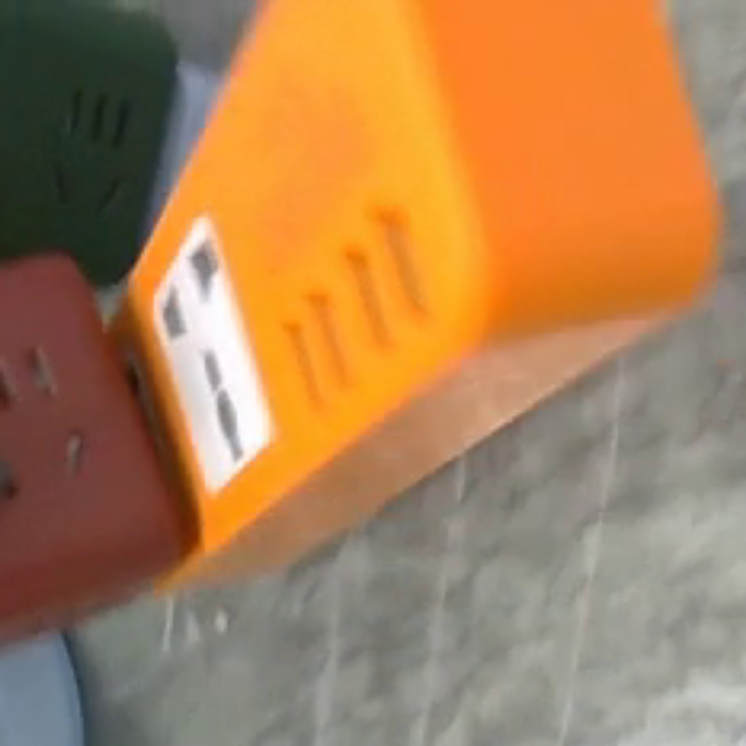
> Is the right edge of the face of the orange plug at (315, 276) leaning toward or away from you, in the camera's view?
Toward me
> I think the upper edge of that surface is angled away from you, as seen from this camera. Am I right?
Nope
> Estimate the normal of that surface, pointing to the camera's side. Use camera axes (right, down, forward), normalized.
(-0.87, 0.15, -0.47)
